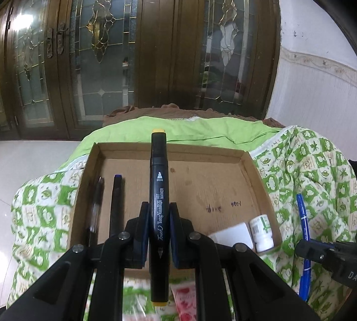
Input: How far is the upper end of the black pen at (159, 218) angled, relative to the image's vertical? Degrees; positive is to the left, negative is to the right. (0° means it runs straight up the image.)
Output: 0
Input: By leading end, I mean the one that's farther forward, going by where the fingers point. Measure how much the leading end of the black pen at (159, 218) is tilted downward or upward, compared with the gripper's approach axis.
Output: 50 degrees upward
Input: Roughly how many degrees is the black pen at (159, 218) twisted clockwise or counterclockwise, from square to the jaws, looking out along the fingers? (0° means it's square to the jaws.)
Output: 0 degrees
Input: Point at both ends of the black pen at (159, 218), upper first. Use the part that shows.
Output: (159, 129) and (159, 306)
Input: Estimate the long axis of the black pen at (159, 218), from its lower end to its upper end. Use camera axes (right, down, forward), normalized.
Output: [-0.05, -0.89, 0.44]
